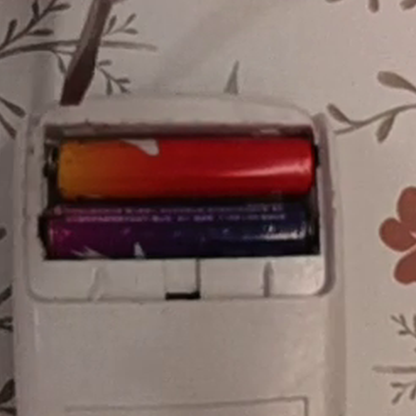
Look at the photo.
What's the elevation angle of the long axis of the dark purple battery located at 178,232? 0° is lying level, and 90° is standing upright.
0 degrees
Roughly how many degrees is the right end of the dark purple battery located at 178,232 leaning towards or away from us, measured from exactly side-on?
away by 3 degrees
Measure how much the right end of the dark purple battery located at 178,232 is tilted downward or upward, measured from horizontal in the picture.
down by 1 degree
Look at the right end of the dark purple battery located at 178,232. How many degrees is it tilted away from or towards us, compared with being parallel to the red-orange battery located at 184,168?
towards by 1 degree
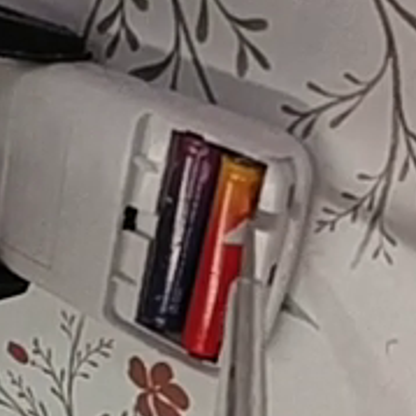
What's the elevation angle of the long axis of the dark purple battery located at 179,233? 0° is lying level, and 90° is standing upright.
1 degree
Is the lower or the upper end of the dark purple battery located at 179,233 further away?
lower
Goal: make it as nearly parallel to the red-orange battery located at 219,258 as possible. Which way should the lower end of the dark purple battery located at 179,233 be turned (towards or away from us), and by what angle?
turn it towards us by 1 degree
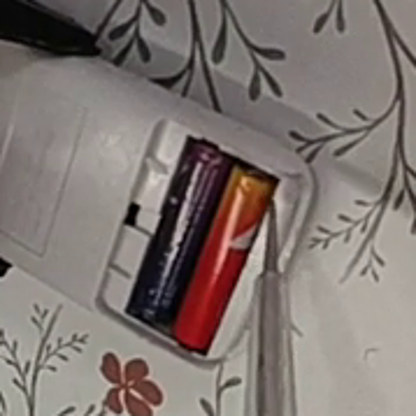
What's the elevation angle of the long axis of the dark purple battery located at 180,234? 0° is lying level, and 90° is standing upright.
0 degrees
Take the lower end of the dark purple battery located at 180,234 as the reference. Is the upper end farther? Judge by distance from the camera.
no
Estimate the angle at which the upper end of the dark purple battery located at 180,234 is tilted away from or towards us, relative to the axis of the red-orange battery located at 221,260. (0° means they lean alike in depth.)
towards by 1 degree
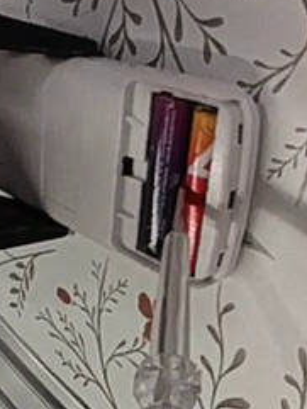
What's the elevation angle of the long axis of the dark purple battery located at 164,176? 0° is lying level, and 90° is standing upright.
2 degrees
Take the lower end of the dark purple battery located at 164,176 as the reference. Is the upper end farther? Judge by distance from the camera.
no
